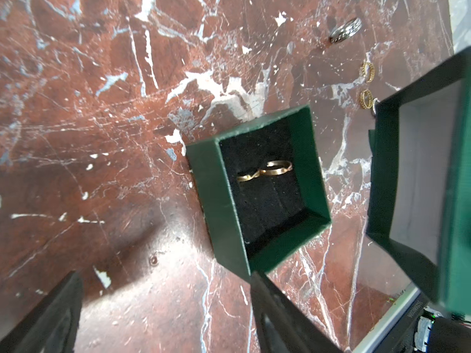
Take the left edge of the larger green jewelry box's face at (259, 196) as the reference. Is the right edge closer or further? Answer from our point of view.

further

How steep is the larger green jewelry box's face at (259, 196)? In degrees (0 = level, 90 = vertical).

3 degrees

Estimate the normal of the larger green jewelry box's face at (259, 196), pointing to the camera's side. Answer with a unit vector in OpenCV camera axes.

(0.63, 0.04, -0.78)

